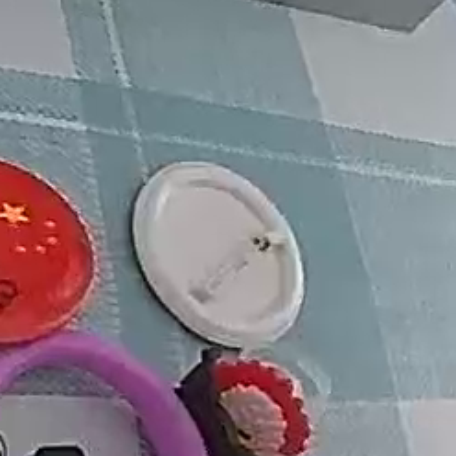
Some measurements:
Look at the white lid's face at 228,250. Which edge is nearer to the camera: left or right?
The left edge
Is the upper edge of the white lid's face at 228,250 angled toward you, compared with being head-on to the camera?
No
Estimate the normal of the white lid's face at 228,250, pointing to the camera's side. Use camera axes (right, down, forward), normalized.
(0.56, -0.49, -0.67)
